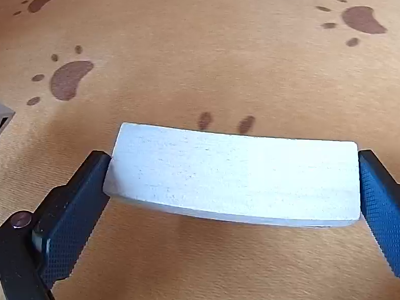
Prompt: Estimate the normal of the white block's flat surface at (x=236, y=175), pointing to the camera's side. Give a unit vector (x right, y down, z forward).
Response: [-0.11, -0.36, -0.93]

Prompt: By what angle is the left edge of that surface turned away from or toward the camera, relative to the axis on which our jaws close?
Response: 1 degree away.

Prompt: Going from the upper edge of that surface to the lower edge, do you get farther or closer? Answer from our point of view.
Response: Closer.

